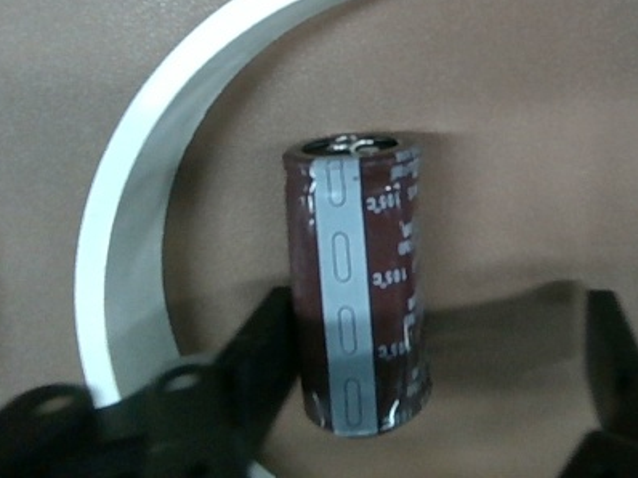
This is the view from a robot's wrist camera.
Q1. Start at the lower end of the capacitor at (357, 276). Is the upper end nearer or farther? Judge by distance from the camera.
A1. Nearer.

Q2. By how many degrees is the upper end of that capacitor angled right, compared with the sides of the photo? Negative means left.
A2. -2

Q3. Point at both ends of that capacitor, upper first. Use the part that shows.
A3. (353, 133) and (362, 436)

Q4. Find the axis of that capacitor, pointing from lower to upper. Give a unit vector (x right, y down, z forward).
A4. (-0.06, -0.94, -0.33)

